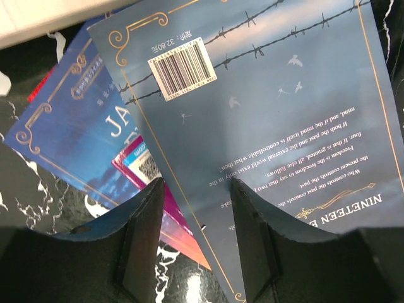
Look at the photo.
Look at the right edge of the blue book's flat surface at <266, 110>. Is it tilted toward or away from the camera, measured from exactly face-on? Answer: Away from the camera
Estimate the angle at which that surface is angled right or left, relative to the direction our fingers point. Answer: Right by 6°
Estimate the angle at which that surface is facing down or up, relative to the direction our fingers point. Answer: Up by 35°
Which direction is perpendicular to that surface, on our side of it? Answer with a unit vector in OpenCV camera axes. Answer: [0.08, 0.24, -0.97]
